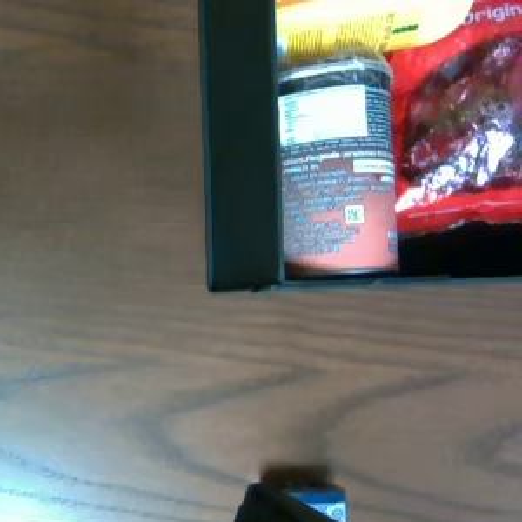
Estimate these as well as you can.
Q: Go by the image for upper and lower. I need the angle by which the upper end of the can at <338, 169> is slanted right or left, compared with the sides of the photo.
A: 0 degrees
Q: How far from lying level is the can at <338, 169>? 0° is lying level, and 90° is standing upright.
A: 1 degree
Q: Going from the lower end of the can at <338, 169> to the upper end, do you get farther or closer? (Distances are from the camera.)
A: farther
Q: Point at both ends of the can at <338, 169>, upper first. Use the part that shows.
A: <338, 55> and <338, 277>
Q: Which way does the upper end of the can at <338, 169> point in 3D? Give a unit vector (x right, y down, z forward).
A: x=-0.02, y=-1.00, z=0.07
